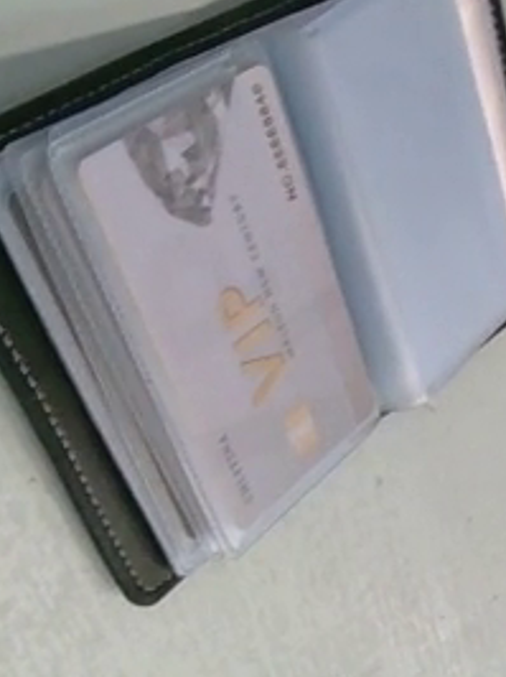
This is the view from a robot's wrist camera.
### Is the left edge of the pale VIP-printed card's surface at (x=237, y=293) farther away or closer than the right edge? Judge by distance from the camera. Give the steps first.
Normal (right, down, forward): x=0.69, y=0.07, z=-0.72
Result: Closer

